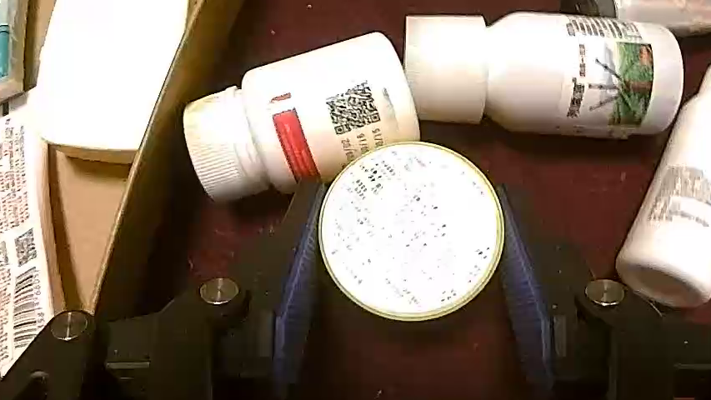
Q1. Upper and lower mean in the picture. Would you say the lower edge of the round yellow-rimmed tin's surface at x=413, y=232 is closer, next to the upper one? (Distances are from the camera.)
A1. Yep

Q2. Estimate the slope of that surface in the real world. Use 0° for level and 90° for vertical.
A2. 5 degrees

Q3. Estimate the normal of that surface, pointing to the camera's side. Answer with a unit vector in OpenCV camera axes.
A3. [-0.13, -0.27, -0.96]

